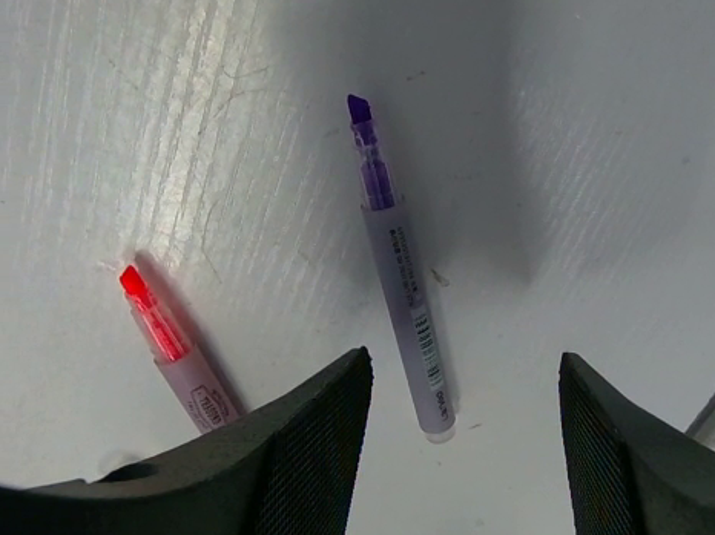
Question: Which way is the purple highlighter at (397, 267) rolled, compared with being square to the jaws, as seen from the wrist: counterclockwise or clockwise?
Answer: counterclockwise

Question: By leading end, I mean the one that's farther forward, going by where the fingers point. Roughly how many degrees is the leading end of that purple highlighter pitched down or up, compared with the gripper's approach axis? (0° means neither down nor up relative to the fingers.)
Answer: up by 73 degrees

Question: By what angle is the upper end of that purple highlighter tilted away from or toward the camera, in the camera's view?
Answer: toward the camera by 32 degrees

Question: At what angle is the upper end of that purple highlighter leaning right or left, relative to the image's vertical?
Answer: left by 15 degrees

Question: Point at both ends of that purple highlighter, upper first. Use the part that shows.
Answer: (352, 95) and (441, 434)

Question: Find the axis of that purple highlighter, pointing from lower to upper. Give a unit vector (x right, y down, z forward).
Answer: x=-0.25, y=-0.84, z=-0.48

